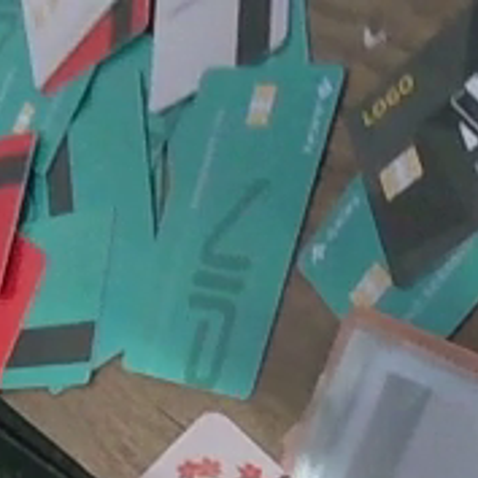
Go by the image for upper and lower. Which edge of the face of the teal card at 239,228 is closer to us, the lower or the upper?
the lower edge
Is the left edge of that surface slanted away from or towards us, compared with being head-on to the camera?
away from us
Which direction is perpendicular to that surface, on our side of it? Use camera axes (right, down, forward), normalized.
x=-0.69, y=-0.35, z=-0.63
